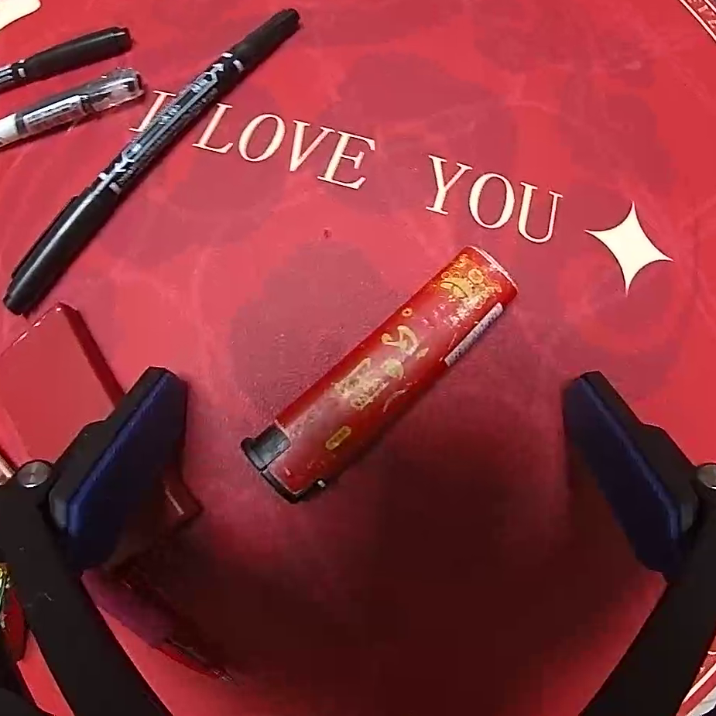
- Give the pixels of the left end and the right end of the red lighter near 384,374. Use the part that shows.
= 267,480 and 496,262
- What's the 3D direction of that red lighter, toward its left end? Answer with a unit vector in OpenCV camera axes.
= (-0.72, 0.68, -0.09)
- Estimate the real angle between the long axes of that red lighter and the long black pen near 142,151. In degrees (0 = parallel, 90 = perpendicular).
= 9 deg
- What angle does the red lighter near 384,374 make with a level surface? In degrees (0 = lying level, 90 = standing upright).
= 0 deg
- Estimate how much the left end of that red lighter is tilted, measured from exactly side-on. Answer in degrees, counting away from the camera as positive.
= -7
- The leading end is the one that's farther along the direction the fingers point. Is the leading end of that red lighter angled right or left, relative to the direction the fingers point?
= right
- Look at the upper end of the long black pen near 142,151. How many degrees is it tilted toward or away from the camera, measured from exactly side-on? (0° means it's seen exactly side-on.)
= 9 deg away
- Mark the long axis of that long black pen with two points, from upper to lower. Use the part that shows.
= 298,14 and 8,309
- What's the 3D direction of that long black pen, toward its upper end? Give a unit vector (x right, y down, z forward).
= (0.60, -0.79, 0.11)
